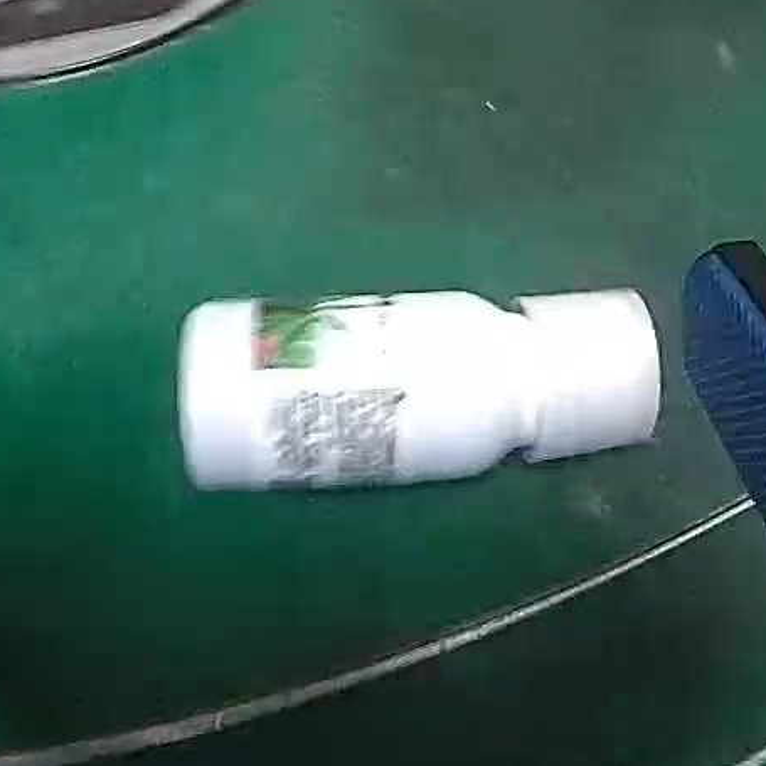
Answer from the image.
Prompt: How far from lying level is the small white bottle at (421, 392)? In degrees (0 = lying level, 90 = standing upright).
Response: 3 degrees

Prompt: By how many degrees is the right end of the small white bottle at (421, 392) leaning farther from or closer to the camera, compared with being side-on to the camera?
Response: 8 degrees farther from the camera

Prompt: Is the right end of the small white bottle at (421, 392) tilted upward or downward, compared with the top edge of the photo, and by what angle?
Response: 5 degrees upward

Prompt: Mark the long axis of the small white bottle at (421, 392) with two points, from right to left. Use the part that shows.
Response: (662, 364) and (177, 404)

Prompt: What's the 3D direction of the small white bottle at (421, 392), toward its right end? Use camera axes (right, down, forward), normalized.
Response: (0.99, -0.07, 0.09)

